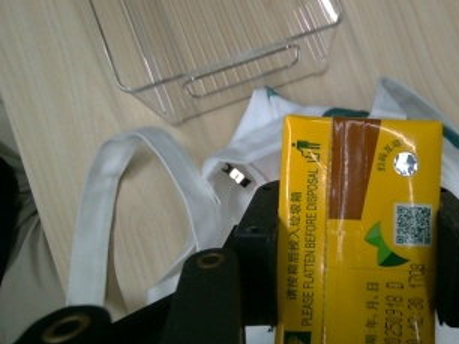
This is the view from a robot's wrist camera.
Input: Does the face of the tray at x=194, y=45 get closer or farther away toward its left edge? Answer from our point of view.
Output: farther away
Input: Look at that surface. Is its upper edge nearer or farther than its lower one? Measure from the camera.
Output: farther
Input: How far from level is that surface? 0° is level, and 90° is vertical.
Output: 0°
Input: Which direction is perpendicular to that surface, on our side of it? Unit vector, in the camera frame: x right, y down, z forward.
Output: x=-0.17, y=-0.13, z=-0.98
